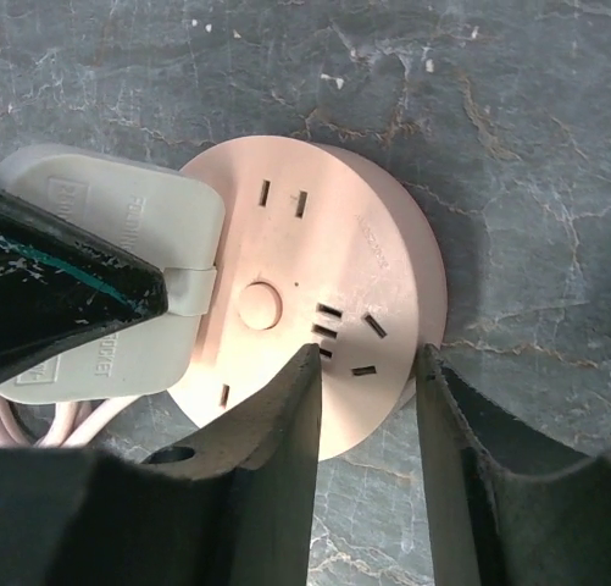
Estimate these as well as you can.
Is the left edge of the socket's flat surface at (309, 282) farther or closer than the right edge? Farther.
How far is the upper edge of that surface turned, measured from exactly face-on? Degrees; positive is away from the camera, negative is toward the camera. -5
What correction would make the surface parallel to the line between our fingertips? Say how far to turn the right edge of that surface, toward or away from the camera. Turn it 21° away from the camera.
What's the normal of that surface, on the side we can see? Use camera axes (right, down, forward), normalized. x=-0.48, y=0.09, z=-0.87
